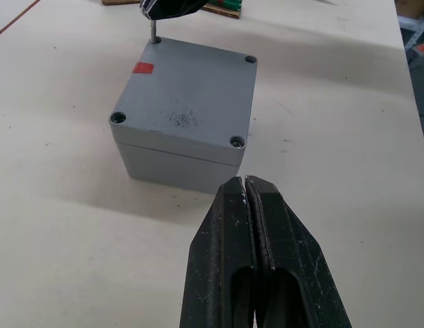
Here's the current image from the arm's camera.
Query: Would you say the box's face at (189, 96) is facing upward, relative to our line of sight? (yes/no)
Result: Yes.
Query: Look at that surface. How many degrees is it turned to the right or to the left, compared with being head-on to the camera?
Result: 1 degree to the right.
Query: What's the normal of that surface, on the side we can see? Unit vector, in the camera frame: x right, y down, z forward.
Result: [0.08, -0.52, -0.85]
